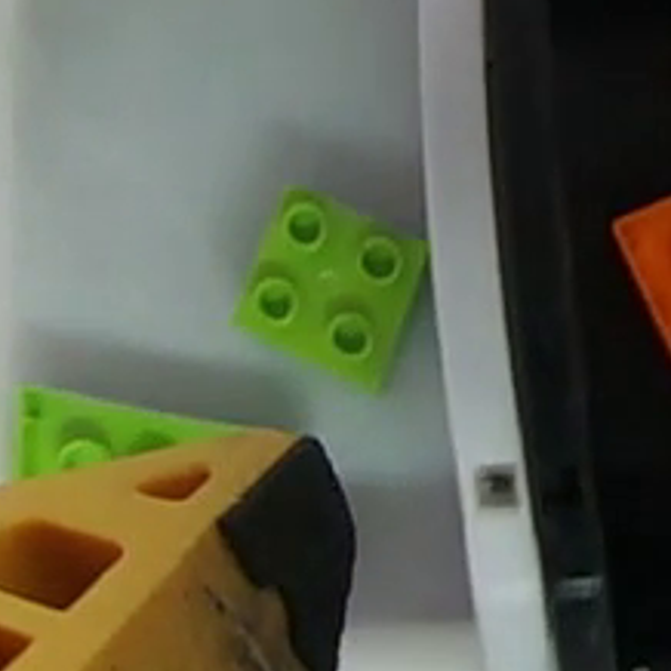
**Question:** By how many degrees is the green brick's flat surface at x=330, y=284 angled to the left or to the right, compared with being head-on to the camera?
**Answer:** 9° to the left

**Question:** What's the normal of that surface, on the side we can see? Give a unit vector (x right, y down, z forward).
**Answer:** [-0.16, -0.06, -0.99]

